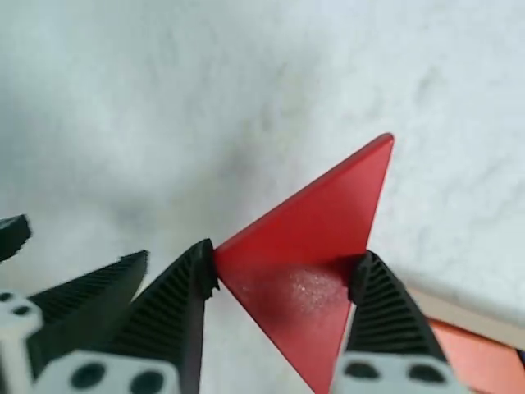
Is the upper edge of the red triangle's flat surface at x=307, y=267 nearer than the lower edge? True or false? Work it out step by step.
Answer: Normal (right, down, forward): (0.07, 0.35, -0.93)
Result: True.
